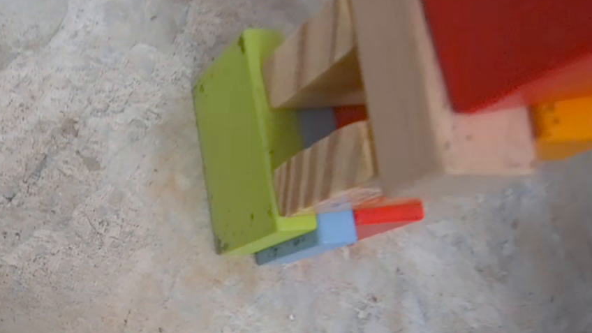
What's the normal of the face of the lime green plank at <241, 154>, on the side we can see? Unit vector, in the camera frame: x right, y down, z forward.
(-0.71, -0.04, -0.70)
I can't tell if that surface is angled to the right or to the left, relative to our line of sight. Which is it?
left
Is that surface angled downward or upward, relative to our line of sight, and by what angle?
up by 4 deg
